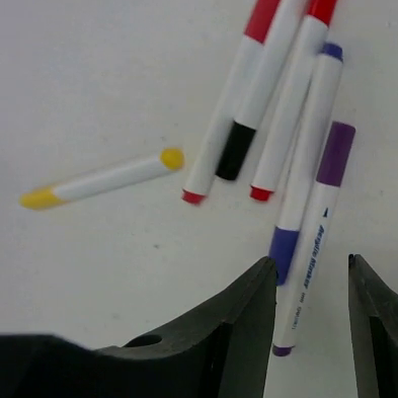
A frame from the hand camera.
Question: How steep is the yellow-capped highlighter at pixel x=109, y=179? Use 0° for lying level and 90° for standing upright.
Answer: 0 deg.

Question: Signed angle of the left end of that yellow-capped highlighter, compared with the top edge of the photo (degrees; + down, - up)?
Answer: 17

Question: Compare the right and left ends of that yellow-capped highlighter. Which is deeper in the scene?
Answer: Left.

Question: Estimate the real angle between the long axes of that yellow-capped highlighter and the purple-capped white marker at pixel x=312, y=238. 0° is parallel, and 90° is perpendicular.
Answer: 60 deg.

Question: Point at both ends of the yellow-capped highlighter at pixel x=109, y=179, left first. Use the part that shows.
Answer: x=21, y=205 and x=184, y=157

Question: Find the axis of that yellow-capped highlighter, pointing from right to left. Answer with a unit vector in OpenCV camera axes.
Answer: (-0.79, 0.21, 0.57)

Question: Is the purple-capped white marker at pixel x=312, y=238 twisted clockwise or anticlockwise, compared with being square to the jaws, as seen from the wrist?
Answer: Clockwise.

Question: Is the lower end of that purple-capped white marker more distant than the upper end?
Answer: Yes.

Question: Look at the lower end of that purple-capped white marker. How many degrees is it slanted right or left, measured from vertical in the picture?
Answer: Left by 16 deg.

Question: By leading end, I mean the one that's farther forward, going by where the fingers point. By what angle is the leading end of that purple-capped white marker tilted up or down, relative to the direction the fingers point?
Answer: Up by 53 deg.

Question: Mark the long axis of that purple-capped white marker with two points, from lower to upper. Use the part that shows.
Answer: x=278, y=356 and x=345, y=124

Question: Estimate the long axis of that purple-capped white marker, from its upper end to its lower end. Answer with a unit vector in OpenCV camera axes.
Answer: (-0.20, 0.95, 0.26)

